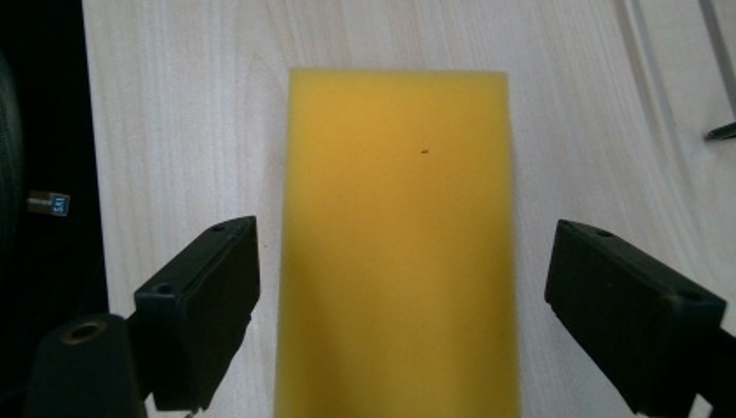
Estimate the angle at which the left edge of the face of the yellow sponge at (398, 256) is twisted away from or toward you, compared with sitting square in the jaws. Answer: 0°.
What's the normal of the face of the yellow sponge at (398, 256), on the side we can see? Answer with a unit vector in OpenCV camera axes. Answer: x=0.01, y=-0.11, z=-0.99
